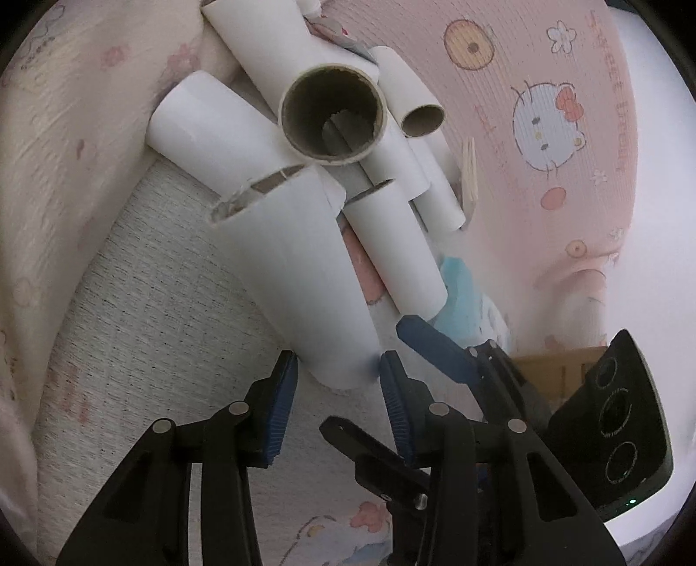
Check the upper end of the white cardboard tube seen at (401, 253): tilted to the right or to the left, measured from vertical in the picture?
to the left
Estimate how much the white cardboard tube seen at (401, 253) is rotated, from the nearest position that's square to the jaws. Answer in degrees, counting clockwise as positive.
-30
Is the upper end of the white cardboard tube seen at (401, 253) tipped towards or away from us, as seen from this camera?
towards us
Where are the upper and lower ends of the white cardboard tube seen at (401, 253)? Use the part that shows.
(368, 190) and (431, 318)
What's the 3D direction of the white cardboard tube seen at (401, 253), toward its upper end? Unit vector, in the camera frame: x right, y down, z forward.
[-0.48, -0.81, -0.34]
